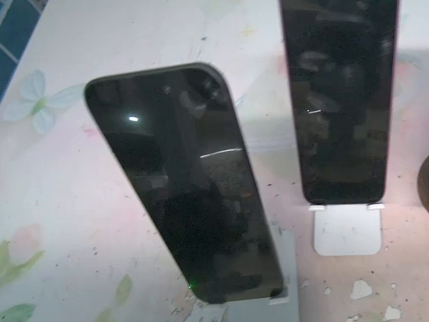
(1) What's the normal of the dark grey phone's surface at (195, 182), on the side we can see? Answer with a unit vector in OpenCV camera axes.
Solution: [-0.28, 0.41, -0.87]
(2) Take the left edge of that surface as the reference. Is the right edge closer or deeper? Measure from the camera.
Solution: Closer.
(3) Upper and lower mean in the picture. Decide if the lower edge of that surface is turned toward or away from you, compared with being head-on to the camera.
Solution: Away from me.
